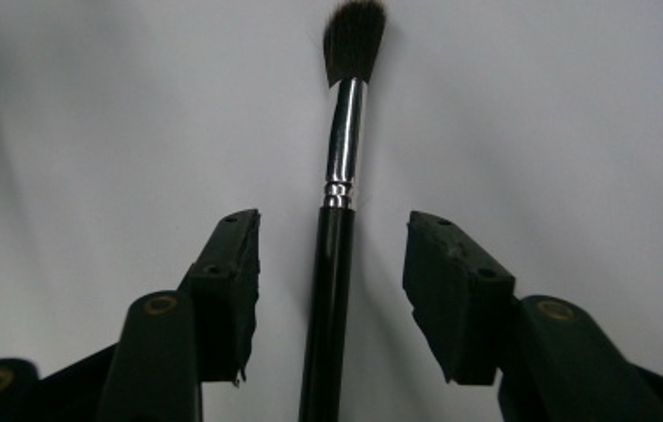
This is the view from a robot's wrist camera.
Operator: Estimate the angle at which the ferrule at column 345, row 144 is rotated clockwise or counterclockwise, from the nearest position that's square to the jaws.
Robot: 6 degrees CW
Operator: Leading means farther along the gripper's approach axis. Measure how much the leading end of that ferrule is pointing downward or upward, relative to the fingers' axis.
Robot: 62 degrees up
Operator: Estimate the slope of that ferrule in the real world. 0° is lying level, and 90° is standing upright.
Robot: 3 degrees
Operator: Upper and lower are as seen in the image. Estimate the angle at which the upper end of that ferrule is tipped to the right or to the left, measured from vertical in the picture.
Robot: 5 degrees right
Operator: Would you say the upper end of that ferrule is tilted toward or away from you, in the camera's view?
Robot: away
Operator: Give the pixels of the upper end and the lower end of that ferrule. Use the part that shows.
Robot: column 350, row 78 and column 340, row 208
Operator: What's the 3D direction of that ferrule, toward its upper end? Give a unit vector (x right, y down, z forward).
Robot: x=0.08, y=-0.98, z=0.19
